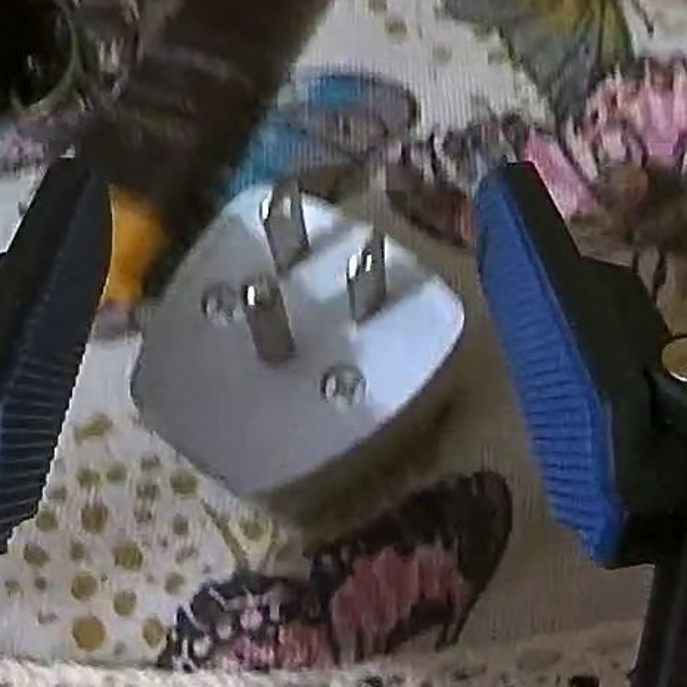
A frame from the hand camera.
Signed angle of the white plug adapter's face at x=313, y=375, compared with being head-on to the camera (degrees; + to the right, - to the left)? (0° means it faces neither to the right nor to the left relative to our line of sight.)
-6
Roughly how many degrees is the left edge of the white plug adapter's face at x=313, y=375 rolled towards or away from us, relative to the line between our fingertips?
Away by 8 deg
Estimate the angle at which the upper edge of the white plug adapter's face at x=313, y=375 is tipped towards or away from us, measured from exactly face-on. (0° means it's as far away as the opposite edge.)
Away by 13 deg
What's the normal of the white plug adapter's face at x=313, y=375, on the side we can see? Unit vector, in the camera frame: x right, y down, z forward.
(-0.08, -0.26, -0.96)
